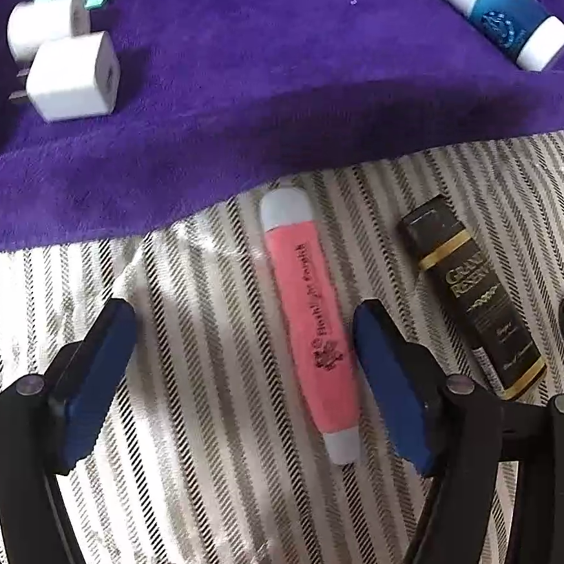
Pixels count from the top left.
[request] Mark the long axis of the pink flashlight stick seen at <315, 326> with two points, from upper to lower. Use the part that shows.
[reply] <279, 189> and <346, 463>
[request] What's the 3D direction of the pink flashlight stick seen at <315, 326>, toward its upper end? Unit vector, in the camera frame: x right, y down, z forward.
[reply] x=-0.23, y=-0.96, z=0.18
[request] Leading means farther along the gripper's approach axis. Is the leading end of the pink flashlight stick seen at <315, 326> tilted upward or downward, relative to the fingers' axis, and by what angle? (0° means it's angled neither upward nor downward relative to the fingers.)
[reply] 51° up
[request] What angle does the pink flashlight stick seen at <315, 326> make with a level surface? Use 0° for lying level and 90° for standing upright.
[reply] 0°
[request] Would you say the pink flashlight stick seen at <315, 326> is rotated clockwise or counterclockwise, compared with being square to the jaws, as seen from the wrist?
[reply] CCW
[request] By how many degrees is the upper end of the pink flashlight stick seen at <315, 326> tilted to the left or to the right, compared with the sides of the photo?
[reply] 14° left
